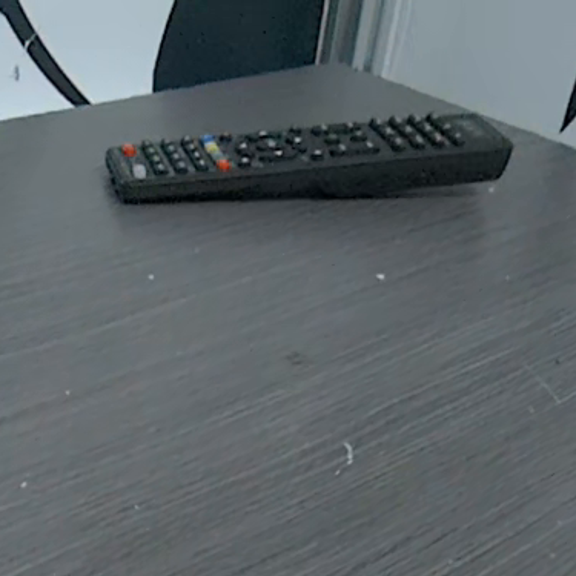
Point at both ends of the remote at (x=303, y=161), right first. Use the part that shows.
(x=511, y=145) and (x=107, y=177)
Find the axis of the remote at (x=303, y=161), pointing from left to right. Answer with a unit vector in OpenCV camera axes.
(0.96, -0.04, 0.29)
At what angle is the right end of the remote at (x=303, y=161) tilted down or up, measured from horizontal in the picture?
4 degrees up.
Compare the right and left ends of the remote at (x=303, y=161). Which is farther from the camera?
The right end.
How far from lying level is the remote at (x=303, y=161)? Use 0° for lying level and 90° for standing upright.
4 degrees.
